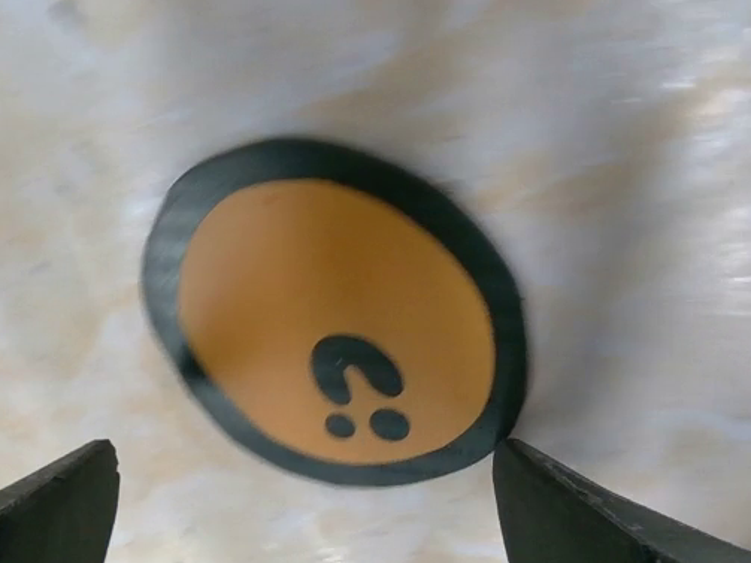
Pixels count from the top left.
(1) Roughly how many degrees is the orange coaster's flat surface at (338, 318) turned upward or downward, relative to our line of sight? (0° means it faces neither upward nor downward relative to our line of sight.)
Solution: 26 deg downward
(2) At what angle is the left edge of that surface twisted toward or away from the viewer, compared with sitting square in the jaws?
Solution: 15 deg away from the viewer
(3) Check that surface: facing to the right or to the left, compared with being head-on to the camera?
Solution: to the left
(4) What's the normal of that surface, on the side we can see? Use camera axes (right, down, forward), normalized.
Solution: x=-0.18, y=0.37, z=-0.91
